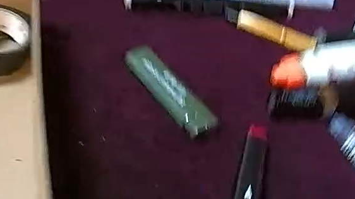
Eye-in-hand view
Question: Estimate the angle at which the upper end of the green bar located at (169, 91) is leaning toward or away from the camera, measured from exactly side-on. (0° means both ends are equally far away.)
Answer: 32 deg away

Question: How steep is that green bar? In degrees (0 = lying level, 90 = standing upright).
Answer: 2 deg

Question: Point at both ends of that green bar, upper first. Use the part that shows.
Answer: (130, 48) and (209, 134)

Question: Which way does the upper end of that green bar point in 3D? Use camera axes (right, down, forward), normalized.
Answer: [-0.59, -0.63, 0.50]

